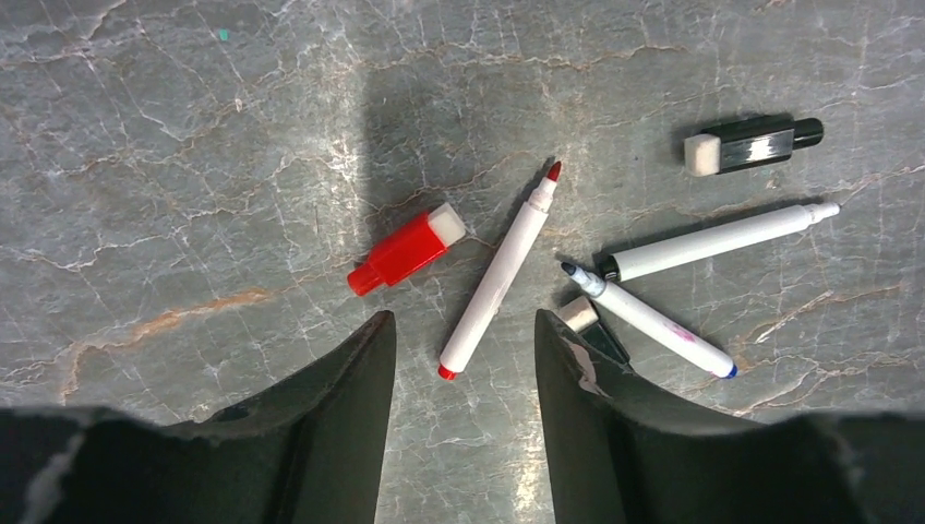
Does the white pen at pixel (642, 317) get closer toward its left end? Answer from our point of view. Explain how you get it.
Ends: left (560, 265); right (735, 375)
Axis, right to left (right, down, forward): [-0.84, -0.49, -0.25]
Result: yep

